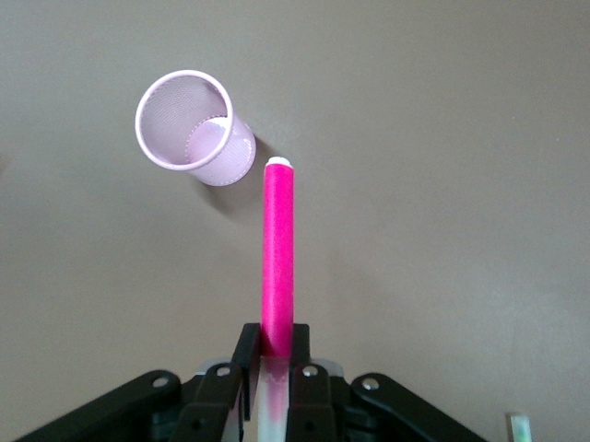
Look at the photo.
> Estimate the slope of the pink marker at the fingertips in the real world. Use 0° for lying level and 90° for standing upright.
16°
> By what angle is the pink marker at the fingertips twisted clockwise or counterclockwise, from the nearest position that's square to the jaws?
1° clockwise
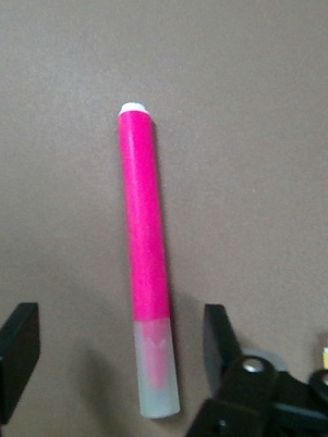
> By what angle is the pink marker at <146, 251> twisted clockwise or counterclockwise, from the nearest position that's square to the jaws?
4° counterclockwise
